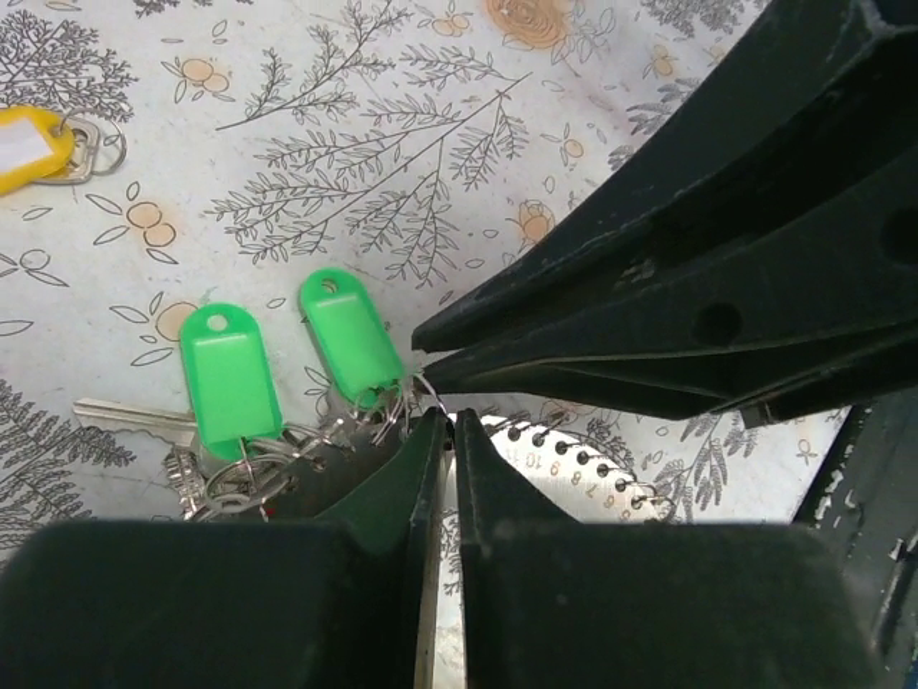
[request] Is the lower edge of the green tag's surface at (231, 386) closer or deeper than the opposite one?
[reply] Closer.
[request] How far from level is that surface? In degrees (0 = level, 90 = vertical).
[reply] 3 deg.
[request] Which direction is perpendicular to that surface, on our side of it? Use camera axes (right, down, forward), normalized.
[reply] (0.32, -0.39, -0.86)
